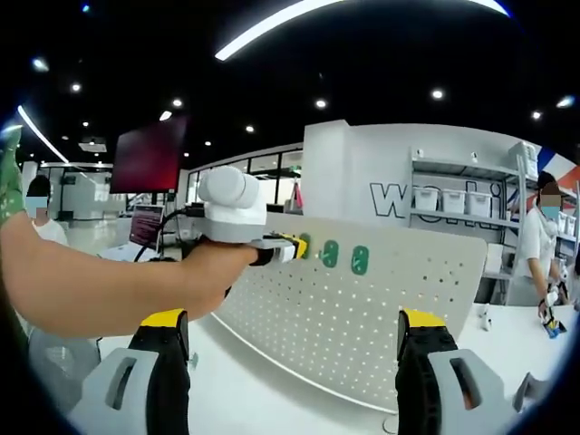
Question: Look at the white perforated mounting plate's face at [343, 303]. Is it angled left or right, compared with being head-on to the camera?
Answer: left

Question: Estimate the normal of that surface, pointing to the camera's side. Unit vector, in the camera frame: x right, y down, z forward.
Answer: [-0.62, -0.01, -0.78]

